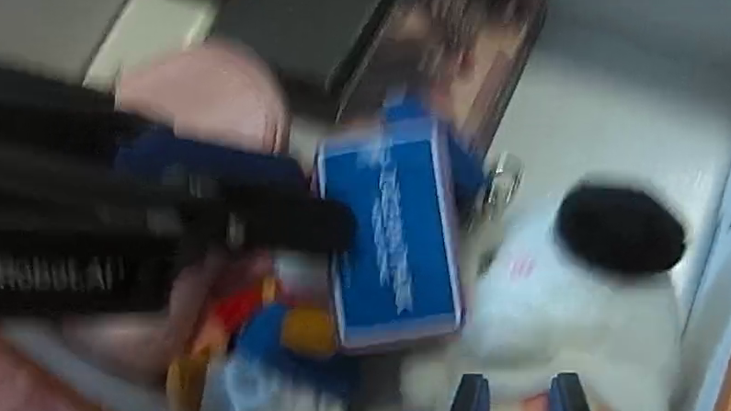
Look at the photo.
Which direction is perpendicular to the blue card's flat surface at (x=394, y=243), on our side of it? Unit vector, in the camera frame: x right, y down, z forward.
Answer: (-0.20, -0.21, -0.96)
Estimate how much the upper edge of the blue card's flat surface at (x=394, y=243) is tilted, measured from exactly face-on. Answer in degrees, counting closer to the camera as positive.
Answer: -9
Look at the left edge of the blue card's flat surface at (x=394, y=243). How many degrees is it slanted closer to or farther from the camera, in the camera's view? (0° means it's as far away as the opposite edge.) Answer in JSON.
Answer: {"direction": "farther", "degrees": 9}
